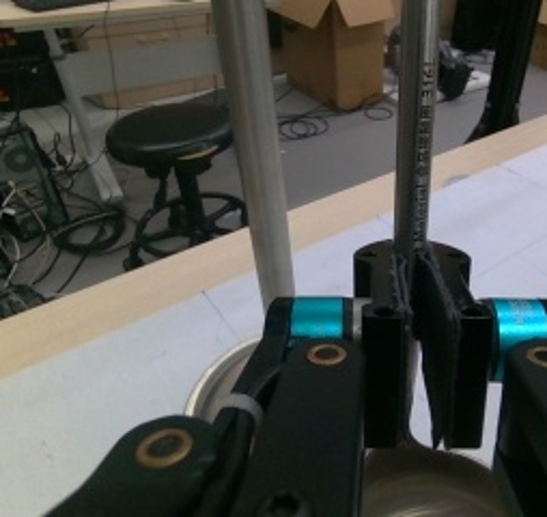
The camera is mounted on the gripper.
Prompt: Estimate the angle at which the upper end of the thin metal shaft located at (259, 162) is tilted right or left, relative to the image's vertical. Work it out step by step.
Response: Ends: upper (237, 0); lower (278, 304)
Result: left by 8 deg

